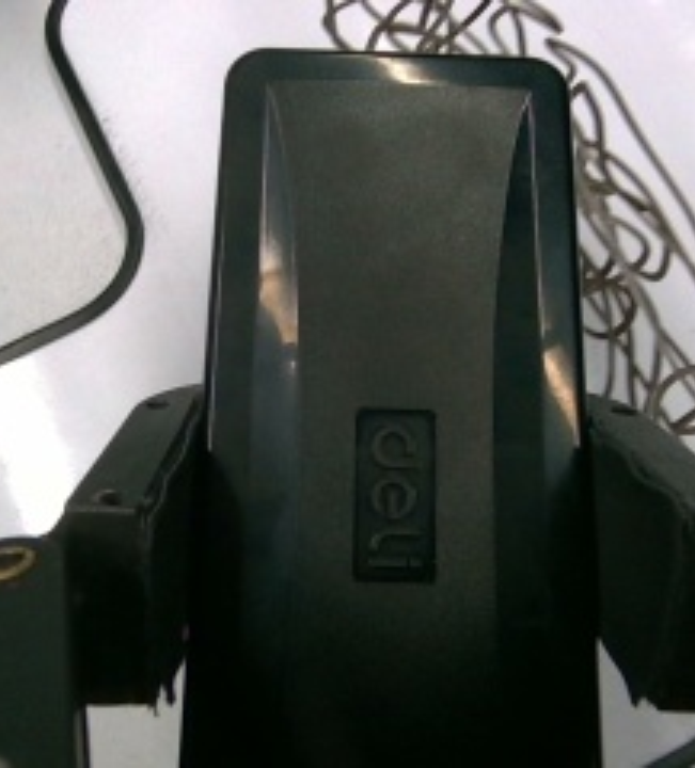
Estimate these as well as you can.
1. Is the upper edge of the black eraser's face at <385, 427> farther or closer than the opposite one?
farther
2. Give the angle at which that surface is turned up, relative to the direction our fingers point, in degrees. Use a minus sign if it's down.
30
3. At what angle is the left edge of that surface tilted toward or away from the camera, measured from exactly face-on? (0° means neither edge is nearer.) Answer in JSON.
{"direction": "toward", "degrees": 6}
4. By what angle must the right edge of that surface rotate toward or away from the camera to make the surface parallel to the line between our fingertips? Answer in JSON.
{"turn": "none", "degrees": 0}
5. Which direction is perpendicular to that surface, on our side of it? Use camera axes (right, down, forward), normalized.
[0.05, -0.21, -0.98]
